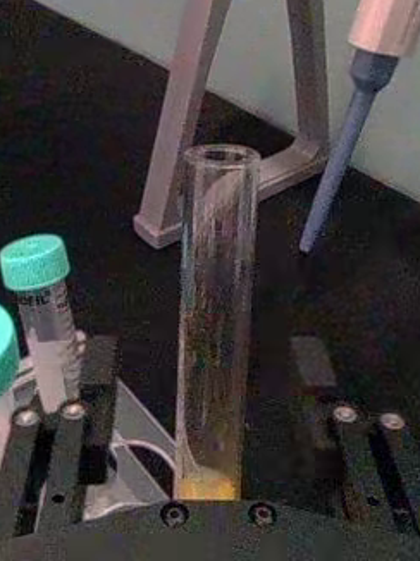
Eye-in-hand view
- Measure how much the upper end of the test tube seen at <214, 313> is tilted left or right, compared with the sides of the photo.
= right by 4°
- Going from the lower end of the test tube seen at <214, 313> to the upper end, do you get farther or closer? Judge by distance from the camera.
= closer
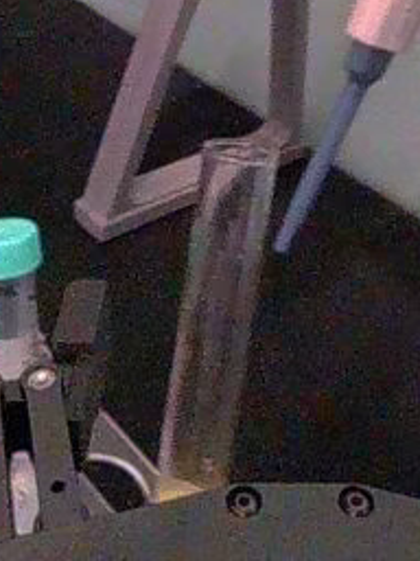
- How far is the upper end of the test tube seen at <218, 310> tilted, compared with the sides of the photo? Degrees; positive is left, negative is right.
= -10
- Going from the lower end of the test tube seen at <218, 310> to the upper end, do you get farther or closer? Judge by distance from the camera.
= closer
